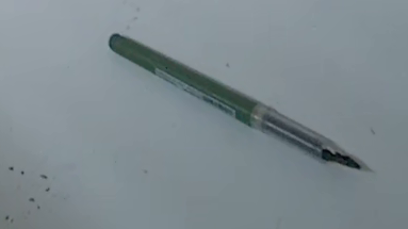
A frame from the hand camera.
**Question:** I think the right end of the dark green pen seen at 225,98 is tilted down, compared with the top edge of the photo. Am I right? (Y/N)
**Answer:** Y

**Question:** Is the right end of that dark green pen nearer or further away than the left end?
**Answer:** Nearer

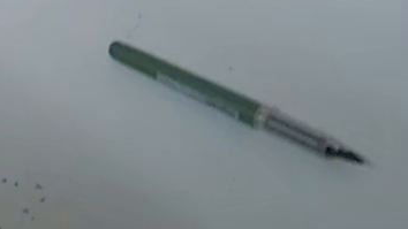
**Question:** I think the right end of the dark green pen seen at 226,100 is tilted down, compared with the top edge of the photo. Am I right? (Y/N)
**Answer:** Y

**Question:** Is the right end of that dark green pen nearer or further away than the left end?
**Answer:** Nearer

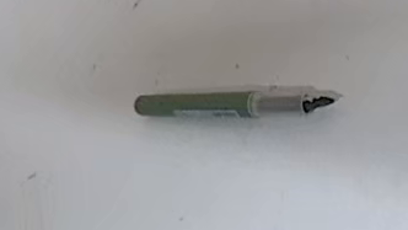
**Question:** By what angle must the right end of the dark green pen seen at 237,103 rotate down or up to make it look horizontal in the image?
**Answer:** Turn it down by 2°

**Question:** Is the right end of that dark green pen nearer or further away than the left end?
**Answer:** Nearer

